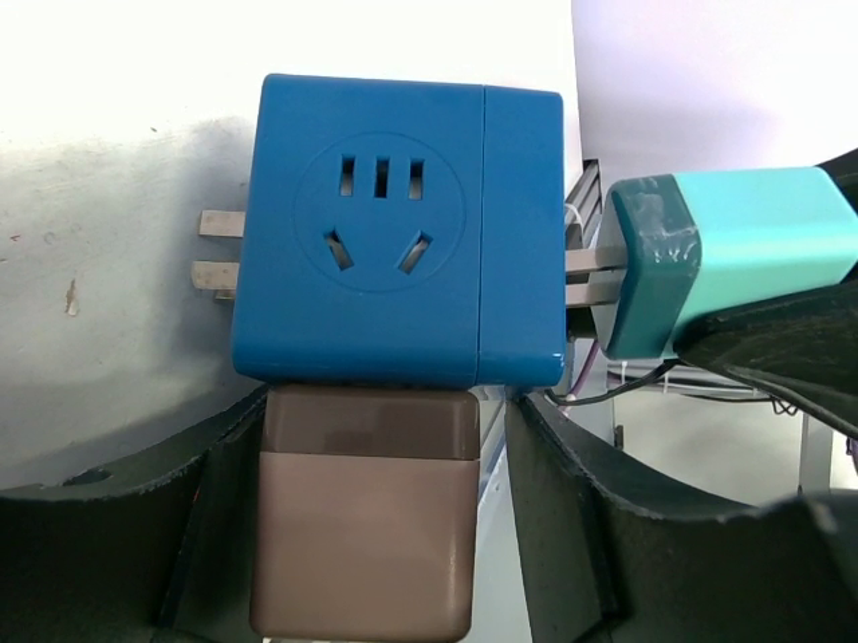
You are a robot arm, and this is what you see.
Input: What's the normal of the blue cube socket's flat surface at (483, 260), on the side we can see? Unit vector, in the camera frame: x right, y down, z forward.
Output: [0.05, -0.25, -0.97]
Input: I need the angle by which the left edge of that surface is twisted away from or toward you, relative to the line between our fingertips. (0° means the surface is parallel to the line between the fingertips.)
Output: toward me by 3°
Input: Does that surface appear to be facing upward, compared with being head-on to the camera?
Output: yes
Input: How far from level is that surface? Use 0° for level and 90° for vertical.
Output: 62°
